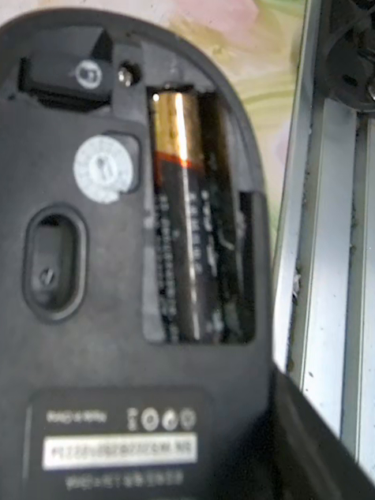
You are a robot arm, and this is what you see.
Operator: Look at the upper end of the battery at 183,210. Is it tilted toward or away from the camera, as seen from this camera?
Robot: away
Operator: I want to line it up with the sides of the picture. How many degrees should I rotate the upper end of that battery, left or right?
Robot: turn it 4 degrees right
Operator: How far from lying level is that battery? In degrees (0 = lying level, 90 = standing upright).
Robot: 6 degrees
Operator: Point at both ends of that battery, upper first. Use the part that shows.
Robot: 175,89 and 192,342
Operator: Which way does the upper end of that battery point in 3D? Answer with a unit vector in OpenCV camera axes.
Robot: (-0.05, -0.99, 0.12)
